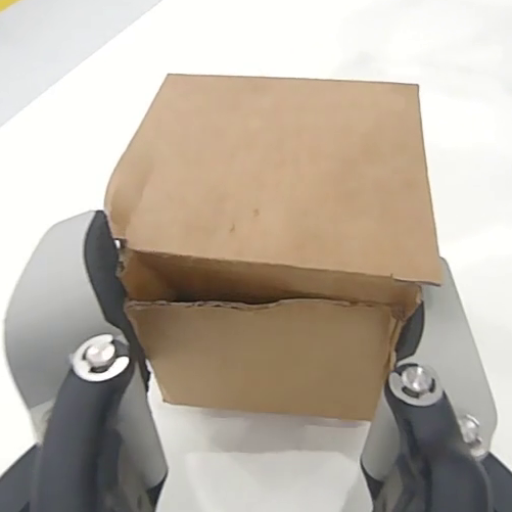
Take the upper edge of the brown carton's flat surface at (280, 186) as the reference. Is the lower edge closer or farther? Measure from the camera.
closer

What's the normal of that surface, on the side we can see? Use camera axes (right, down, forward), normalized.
(-0.04, -0.63, -0.78)

